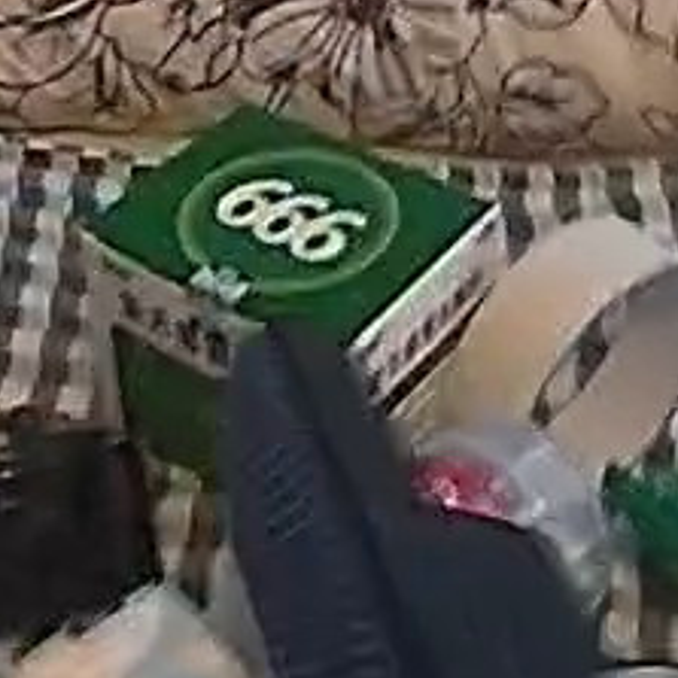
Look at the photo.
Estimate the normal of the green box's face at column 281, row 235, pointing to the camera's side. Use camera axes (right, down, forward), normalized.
[-0.02, -0.73, -0.68]

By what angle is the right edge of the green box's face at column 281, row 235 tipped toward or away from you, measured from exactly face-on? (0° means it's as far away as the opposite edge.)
Toward by 4 degrees.

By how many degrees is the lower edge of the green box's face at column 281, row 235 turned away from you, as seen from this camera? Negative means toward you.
-50

